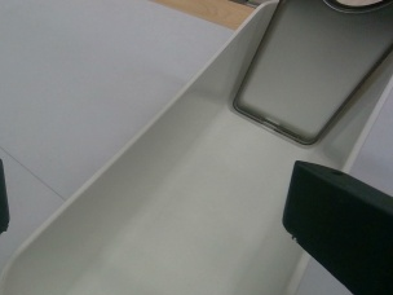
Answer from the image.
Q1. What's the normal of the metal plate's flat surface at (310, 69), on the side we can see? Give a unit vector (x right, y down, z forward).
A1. x=-0.47, y=0.48, z=-0.74

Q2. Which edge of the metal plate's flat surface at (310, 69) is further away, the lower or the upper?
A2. lower

